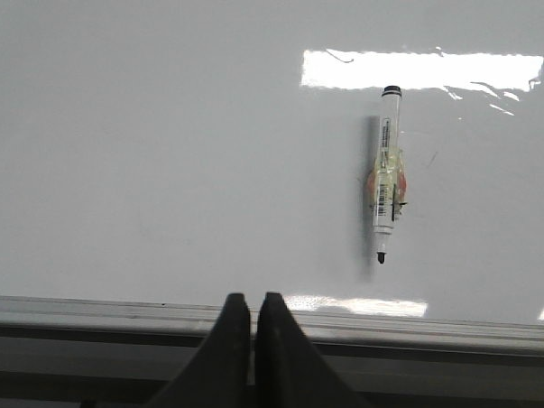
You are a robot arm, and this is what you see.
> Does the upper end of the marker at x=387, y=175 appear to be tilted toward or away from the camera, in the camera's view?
away from the camera
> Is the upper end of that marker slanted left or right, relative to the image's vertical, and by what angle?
3° right
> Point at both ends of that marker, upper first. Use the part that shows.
x=392, y=86 and x=383, y=263
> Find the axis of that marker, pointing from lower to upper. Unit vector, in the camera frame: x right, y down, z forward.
(0.10, -0.98, 0.20)
